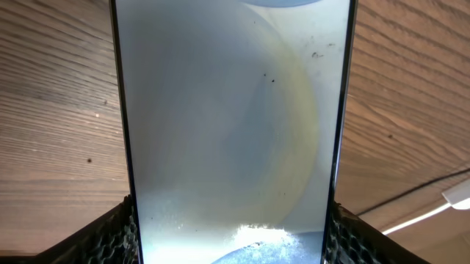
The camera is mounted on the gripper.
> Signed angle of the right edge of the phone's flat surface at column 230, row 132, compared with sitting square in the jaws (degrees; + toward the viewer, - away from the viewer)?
-2
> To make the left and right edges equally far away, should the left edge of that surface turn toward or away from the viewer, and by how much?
Turn it 1 deg away from the viewer
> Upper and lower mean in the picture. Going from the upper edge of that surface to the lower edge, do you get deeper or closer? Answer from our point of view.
Deeper
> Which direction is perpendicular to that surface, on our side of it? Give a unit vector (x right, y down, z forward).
x=0.03, y=0.37, z=-0.93
